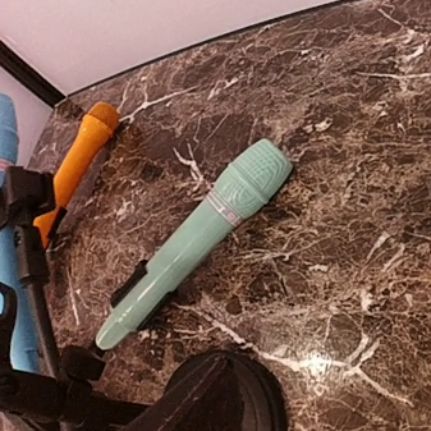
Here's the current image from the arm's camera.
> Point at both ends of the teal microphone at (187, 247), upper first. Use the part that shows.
(279, 150) and (99, 348)
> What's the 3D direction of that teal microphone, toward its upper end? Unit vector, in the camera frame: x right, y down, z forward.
(0.69, -0.71, -0.13)
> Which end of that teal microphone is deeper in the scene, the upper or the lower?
Lower.
